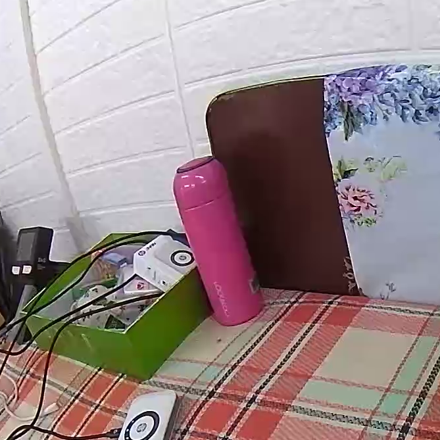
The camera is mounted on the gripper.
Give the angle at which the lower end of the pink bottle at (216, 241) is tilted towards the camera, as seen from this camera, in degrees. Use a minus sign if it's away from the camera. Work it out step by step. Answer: Ends: lower (244, 322); upper (192, 160)
Axis, upper to lower (right, down, forward): [0.32, 0.91, 0.27]
Result: -18
